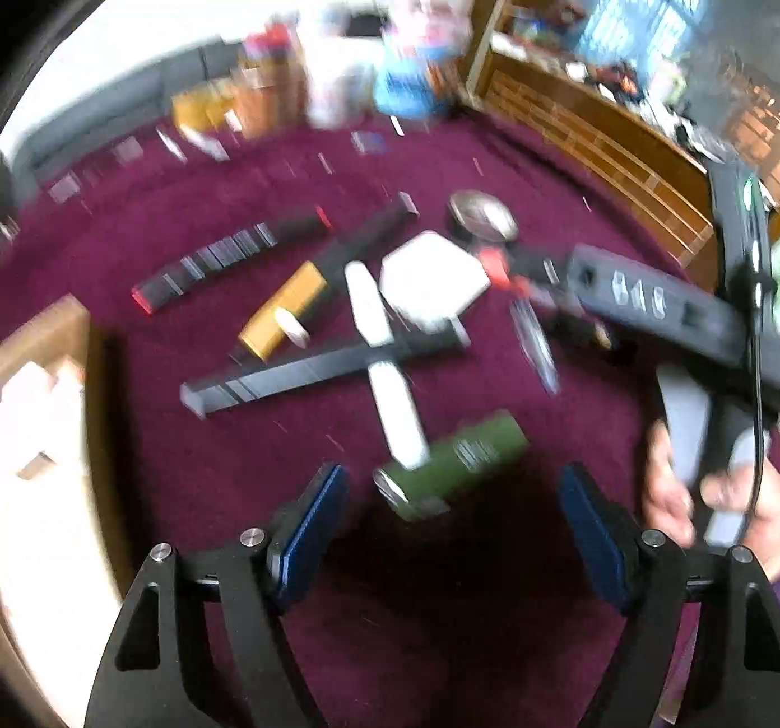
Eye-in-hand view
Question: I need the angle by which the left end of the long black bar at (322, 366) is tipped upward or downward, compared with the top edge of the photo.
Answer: down by 14°

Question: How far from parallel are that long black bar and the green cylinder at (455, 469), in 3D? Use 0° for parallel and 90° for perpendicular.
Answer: 15°

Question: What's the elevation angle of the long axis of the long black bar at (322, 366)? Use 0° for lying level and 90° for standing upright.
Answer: 1°

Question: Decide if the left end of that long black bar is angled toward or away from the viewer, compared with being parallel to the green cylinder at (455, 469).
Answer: away

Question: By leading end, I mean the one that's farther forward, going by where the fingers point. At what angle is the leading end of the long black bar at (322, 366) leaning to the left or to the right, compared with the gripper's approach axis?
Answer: right by 66°

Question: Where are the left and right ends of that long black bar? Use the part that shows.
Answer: (181, 403) and (467, 334)

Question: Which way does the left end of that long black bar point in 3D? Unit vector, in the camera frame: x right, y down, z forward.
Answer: (-0.95, 0.22, -0.21)

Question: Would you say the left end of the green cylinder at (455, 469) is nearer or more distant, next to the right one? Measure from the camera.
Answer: nearer

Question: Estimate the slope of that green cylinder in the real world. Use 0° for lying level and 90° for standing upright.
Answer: 3°

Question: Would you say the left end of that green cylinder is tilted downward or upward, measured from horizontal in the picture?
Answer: down

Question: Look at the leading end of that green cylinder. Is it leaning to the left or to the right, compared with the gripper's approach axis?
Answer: right

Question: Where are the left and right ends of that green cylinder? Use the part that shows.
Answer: (392, 511) and (517, 424)

